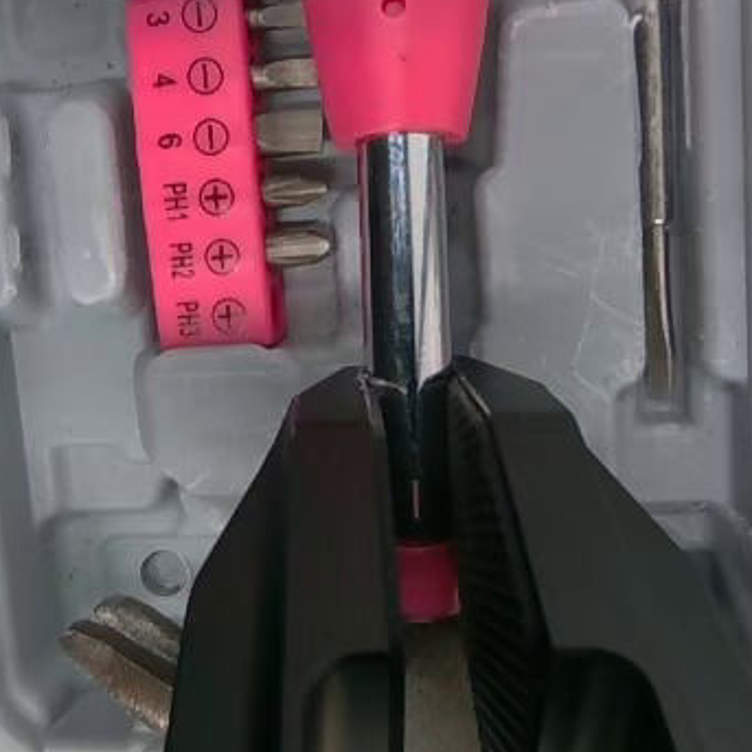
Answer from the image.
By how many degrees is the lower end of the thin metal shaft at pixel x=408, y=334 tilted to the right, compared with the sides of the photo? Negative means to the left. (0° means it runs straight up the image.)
3

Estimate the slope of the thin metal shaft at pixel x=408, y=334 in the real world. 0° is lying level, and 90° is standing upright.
4°.

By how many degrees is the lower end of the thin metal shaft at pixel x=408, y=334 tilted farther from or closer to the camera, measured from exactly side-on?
3° farther from the camera.

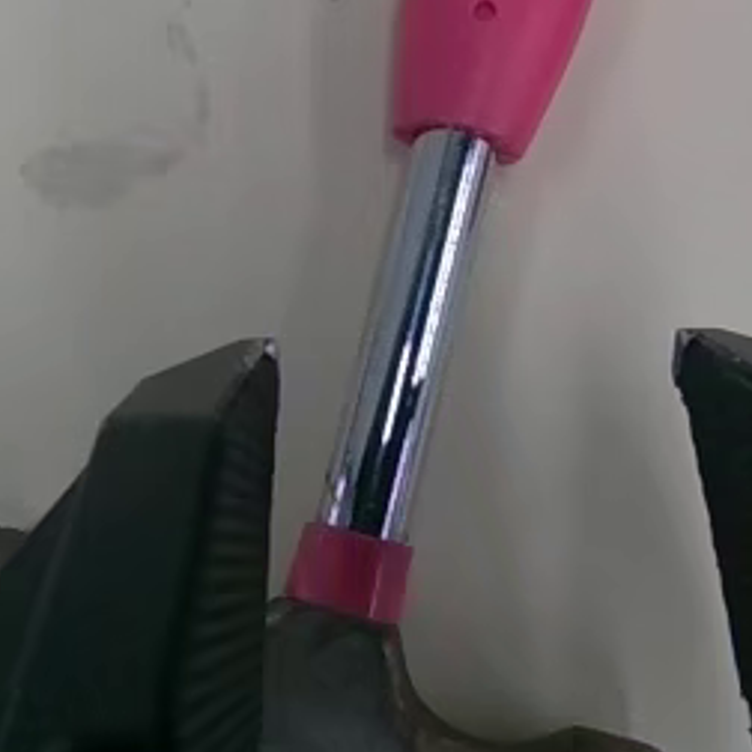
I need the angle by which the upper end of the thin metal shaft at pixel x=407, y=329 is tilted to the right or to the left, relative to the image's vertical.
14° to the right.

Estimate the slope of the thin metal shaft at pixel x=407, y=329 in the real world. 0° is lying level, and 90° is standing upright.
3°.

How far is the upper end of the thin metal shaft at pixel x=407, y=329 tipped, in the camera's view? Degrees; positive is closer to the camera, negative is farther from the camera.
-15

